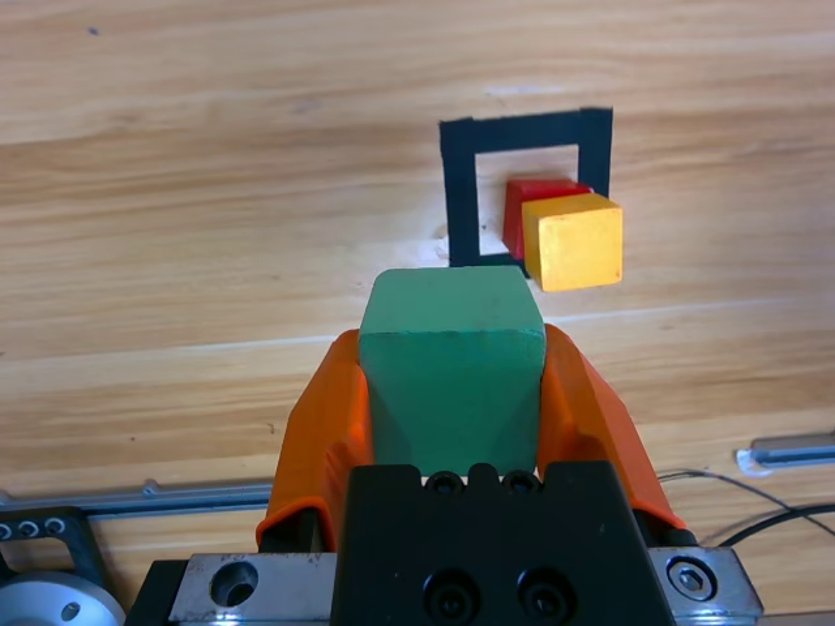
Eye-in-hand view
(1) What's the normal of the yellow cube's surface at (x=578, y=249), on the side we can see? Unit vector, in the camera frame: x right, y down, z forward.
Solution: (0.01, 0.36, -0.93)
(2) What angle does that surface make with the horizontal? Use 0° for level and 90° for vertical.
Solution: 1 deg
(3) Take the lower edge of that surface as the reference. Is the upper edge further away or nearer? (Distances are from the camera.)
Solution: Nearer
